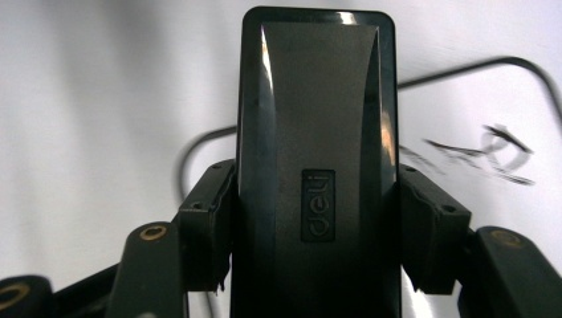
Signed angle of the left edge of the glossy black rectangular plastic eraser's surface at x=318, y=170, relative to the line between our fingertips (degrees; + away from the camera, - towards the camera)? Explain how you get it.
Normal (right, down, forward): (0.00, -0.10, -1.00)
Line between the fingertips: (1.00, 0.01, 0.01)
Result: 0
